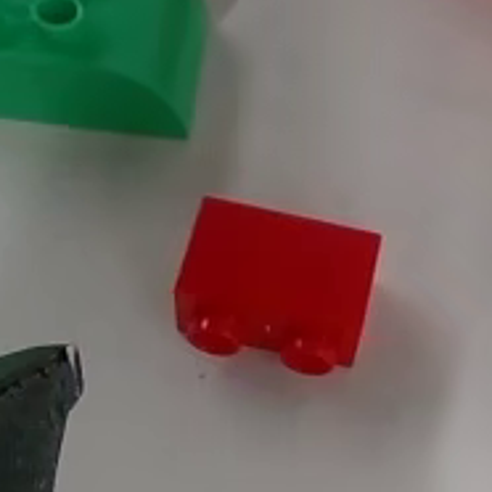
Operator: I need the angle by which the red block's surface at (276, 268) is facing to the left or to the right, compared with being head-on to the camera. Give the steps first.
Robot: Normal (right, down, forward): (-0.02, -0.47, -0.88)
Result: 0°
